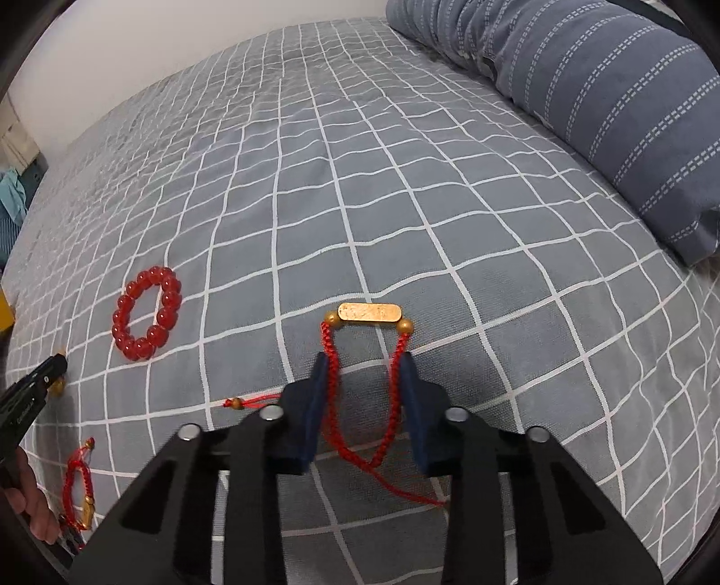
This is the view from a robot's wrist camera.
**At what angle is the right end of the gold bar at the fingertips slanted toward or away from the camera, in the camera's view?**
toward by 3°

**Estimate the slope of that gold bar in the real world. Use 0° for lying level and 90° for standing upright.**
3°

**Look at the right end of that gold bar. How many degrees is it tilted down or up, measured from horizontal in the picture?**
down by 2°

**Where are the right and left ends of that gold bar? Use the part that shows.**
(401,314) and (338,311)

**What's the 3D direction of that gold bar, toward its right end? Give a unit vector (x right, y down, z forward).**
(1.00, 0.04, -0.09)

